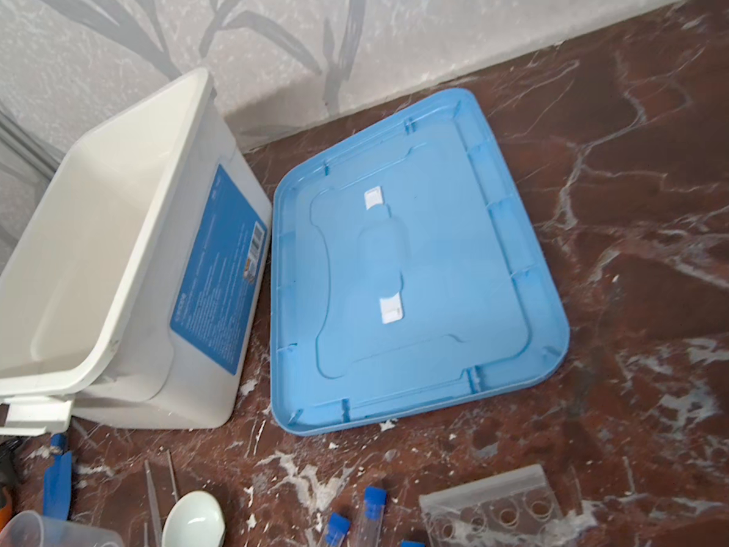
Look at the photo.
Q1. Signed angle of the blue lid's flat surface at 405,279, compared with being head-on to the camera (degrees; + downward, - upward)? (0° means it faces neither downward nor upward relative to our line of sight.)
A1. -35

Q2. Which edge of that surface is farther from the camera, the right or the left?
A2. The left edge.

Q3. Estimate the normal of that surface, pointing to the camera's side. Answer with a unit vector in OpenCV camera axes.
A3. (-0.37, -0.56, -0.75)

